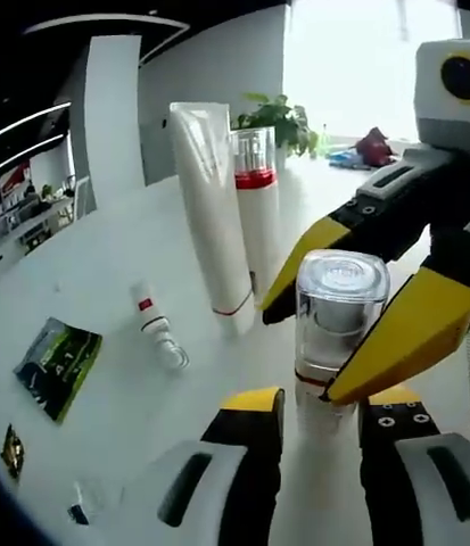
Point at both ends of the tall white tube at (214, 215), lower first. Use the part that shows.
(245, 333) and (199, 97)
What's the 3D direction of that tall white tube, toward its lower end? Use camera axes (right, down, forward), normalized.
x=0.21, y=0.85, z=0.49
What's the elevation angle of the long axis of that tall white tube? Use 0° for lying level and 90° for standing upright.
87°
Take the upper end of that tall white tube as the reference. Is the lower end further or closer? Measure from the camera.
further
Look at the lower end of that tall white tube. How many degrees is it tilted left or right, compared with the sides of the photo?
right by 11°
